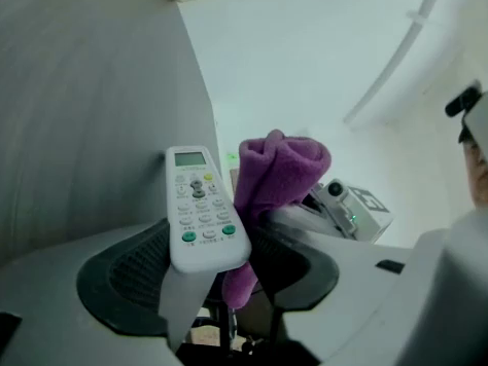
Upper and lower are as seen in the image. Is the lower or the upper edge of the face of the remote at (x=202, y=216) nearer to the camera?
Lower

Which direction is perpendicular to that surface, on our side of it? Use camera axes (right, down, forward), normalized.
(0.19, -0.68, -0.71)

